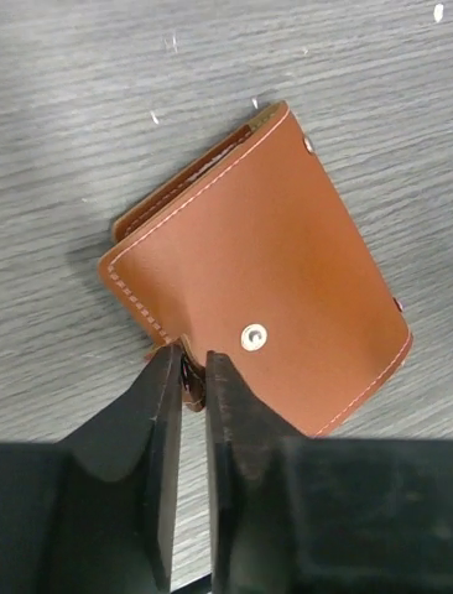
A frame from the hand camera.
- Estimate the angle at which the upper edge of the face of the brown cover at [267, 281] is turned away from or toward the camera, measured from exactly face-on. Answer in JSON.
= {"direction": "toward", "degrees": 11}
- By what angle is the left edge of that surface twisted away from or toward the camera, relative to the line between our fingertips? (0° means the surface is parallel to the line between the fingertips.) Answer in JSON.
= {"direction": "toward", "degrees": 21}
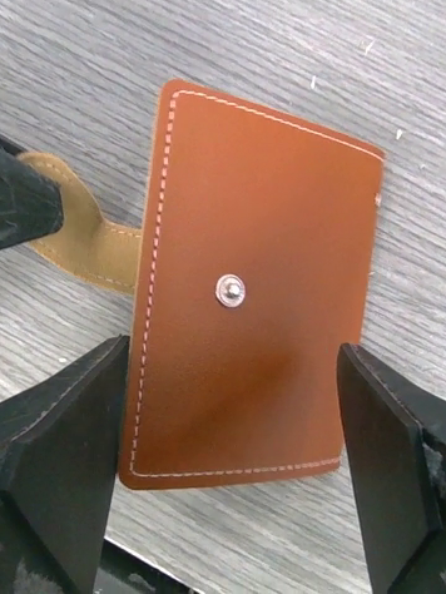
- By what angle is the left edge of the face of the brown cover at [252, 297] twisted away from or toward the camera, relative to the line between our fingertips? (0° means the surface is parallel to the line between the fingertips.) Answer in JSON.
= {"direction": "toward", "degrees": 32}
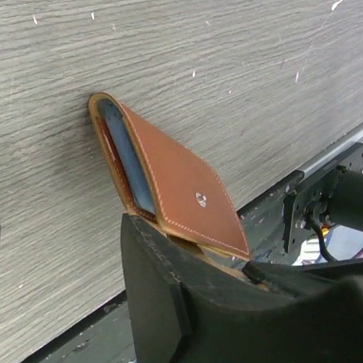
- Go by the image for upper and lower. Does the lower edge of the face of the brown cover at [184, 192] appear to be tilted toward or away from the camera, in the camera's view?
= toward
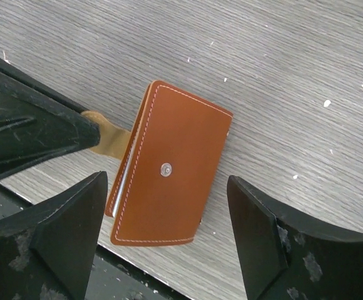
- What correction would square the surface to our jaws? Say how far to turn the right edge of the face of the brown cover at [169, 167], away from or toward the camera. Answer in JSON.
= {"turn": "toward", "degrees": 35}
